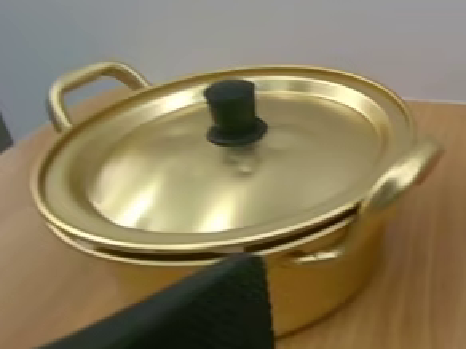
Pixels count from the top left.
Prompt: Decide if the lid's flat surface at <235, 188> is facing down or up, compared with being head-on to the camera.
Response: Up.

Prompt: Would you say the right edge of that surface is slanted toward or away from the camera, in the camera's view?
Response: Toward.

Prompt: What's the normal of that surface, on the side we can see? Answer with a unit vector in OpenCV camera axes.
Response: x=-0.22, y=-0.81, z=-0.55

